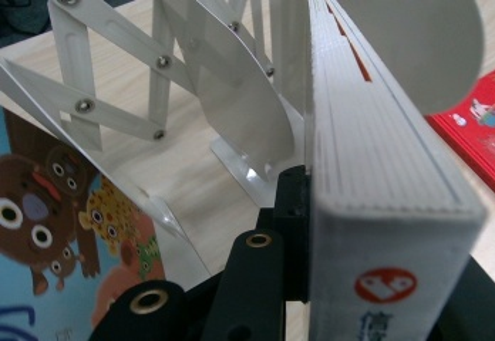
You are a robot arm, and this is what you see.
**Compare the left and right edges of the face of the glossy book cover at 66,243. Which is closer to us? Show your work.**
Normal (right, down, forward): (0.92, -0.38, -0.08)
Result: Left.

